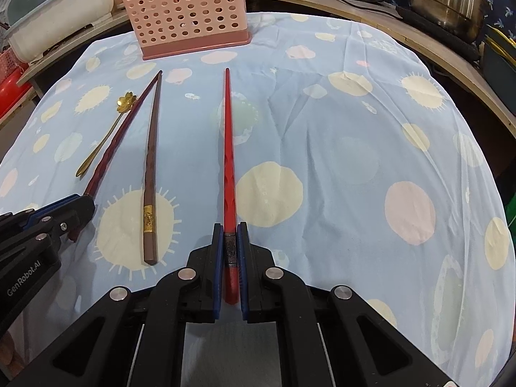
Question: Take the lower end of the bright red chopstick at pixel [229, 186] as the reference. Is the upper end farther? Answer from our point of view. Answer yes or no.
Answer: yes

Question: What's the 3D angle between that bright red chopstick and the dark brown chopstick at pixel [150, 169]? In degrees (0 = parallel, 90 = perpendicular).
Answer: 10°

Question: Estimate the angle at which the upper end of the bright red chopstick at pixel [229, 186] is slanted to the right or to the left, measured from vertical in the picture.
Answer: 1° to the left

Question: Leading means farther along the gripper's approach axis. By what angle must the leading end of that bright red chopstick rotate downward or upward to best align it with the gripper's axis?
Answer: turn it 38° downward

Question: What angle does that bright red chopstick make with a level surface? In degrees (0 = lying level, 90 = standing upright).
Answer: 3°

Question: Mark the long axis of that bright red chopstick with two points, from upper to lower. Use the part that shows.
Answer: [227, 68] and [232, 304]

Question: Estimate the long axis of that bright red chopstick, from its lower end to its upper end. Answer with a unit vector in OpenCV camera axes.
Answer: (-0.09, -0.84, 0.54)

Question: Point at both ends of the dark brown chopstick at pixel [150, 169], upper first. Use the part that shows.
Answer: [160, 73] and [151, 265]

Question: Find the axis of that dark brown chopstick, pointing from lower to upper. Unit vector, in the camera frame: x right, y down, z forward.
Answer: (-0.26, -0.82, 0.51)

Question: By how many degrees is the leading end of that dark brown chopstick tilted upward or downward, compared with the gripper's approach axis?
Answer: 37° upward

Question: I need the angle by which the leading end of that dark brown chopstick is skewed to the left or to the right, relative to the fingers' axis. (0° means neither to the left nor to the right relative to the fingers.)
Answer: 14° to the left

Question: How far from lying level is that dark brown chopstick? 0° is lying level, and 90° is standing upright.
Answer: 1°

